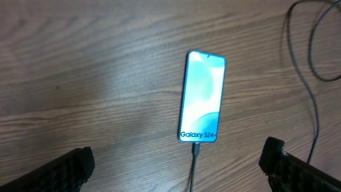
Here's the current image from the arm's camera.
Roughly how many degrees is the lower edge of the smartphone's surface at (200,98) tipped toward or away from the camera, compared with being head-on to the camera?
away from the camera by 5 degrees

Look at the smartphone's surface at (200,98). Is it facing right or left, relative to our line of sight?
right

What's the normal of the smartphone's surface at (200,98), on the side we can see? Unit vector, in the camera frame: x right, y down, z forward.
(0.29, 0.06, -0.95)

